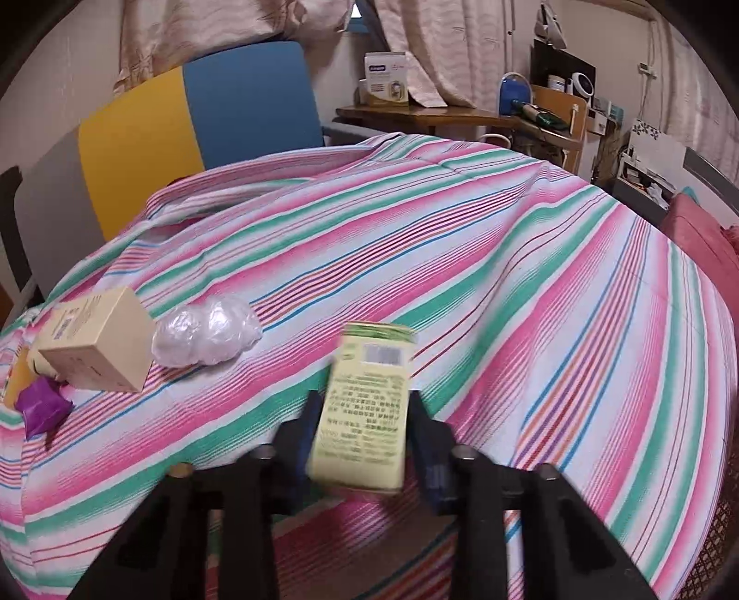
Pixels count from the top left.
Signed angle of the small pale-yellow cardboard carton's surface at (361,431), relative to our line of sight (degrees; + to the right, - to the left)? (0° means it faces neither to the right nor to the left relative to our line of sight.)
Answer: -1
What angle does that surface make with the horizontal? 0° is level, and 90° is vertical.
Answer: 3 deg.
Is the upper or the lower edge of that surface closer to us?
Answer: The lower edge.
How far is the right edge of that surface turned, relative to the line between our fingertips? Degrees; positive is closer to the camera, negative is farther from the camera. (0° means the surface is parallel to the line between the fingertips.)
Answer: 1
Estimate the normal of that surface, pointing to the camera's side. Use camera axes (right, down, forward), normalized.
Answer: x=0.00, y=-0.72, z=-0.69
